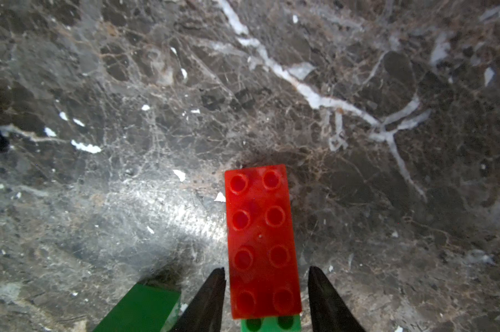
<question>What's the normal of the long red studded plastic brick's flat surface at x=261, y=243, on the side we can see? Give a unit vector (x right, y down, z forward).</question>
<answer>[-0.10, -0.16, -0.98]</answer>
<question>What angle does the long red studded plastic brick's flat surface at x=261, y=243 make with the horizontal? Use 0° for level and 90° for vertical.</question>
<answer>18 deg</answer>
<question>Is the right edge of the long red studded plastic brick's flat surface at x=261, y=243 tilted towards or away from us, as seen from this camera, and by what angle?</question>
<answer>Towards us by 2 deg</answer>
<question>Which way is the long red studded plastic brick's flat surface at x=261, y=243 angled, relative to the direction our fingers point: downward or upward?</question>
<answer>Upward</answer>
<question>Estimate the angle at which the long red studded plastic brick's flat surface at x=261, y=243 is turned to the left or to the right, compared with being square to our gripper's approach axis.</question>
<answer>To the left by 2 deg</answer>
